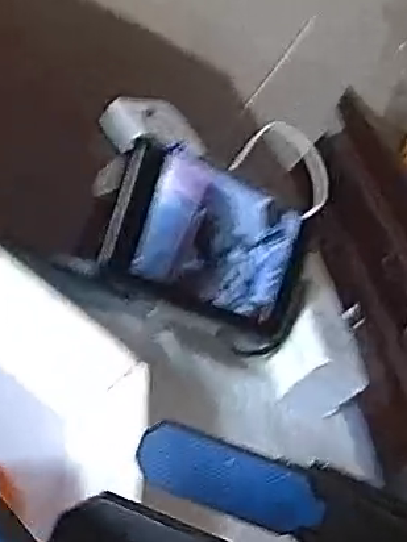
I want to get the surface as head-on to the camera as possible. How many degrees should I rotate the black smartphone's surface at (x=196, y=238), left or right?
Turn it left by 42 degrees
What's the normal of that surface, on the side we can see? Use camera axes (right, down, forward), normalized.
(0.65, 0.28, -0.71)
